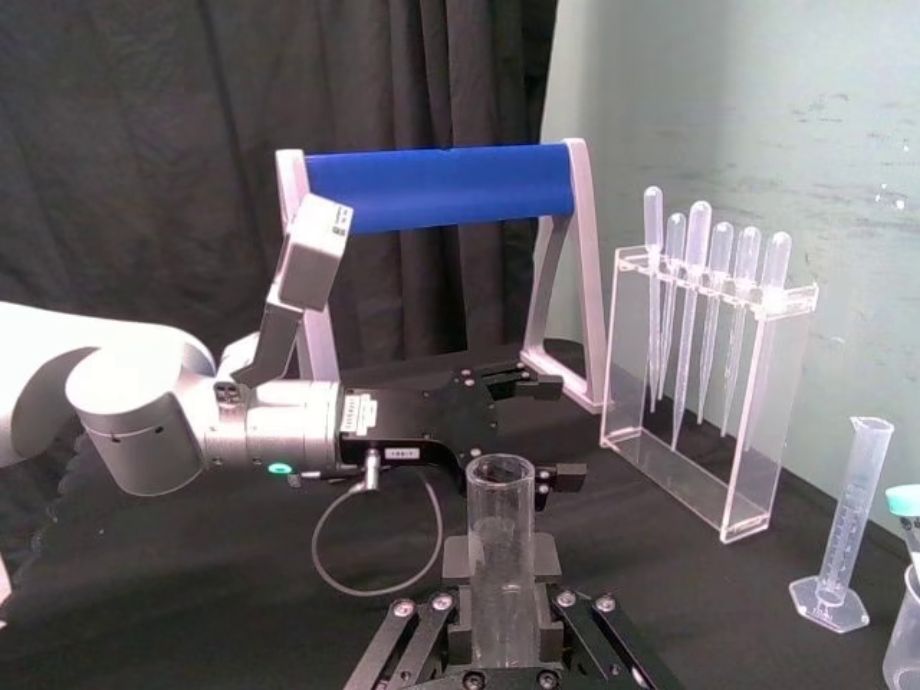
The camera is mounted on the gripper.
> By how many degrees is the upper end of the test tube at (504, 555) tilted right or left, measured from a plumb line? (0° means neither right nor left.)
0°.
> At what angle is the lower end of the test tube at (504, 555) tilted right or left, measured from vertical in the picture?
0°.
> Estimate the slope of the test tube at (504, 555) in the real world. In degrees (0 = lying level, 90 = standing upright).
70°.
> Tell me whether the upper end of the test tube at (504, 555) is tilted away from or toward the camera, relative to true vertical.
Away.
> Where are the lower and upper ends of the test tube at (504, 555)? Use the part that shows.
(504, 667) and (504, 455)
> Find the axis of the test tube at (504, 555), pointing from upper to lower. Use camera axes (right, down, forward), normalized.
x=0.01, y=1.00, z=0.03
